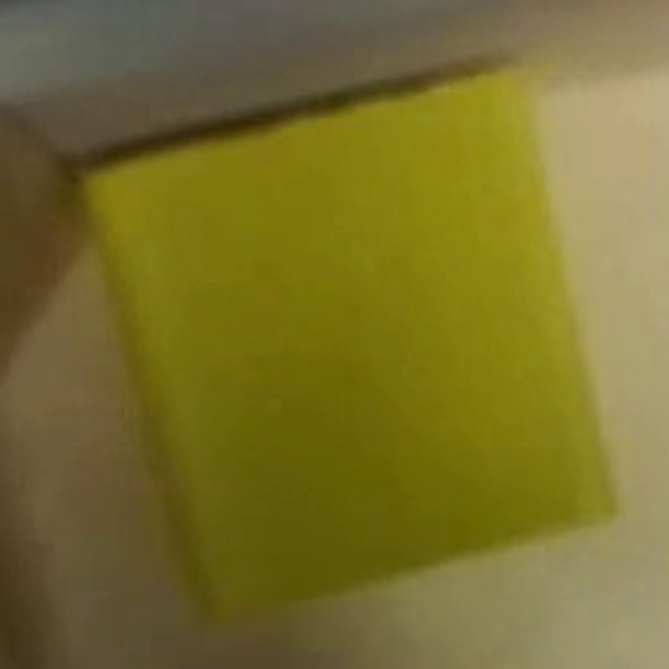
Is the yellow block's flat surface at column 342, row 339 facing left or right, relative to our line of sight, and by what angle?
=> 5° right
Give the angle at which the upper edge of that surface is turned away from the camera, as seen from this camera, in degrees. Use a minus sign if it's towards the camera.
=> -1
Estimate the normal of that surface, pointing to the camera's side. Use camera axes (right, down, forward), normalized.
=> (0.08, 0.01, -1.00)
